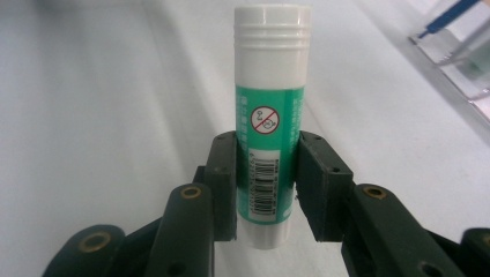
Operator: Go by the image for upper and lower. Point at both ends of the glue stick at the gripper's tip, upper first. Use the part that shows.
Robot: <276, 5> and <259, 248>
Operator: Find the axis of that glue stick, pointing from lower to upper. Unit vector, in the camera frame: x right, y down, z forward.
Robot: (0.03, -0.93, -0.35)
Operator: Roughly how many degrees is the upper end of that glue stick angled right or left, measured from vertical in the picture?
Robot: 4° right
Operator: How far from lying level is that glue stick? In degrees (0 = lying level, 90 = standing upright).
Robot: 48°
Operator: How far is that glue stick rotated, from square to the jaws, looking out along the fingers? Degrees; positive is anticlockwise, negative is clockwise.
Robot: -1
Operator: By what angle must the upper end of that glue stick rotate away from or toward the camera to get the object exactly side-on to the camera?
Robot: turn it 23° away from the camera
